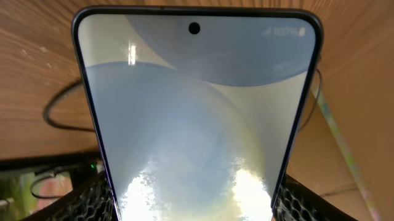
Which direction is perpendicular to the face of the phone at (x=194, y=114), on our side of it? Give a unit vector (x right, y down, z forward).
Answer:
(0.01, 0.43, -0.90)
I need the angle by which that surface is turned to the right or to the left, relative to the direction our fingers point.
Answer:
Right by 1°
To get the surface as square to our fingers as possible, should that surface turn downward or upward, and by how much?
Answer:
0°
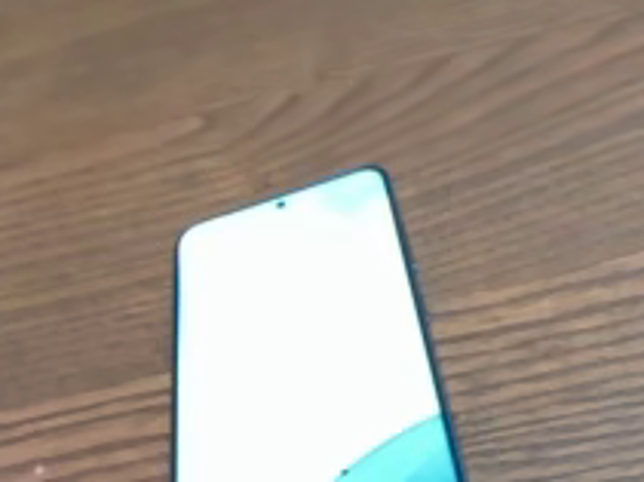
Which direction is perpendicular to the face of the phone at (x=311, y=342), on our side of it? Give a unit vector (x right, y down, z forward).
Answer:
(-0.30, -0.66, -0.69)
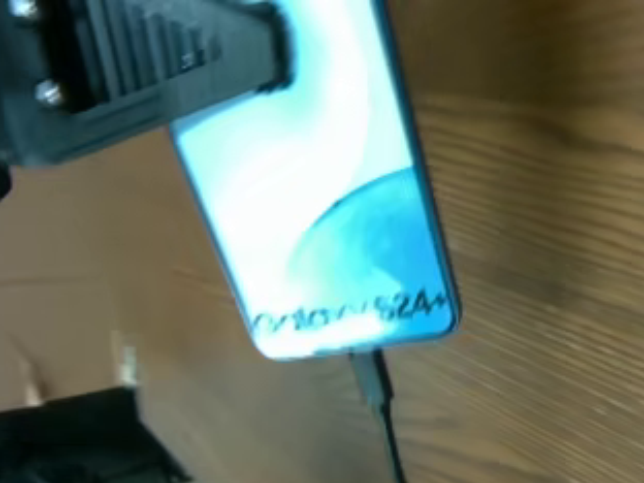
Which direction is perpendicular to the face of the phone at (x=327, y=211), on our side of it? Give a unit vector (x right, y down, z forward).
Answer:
(-0.55, 0.10, -0.83)
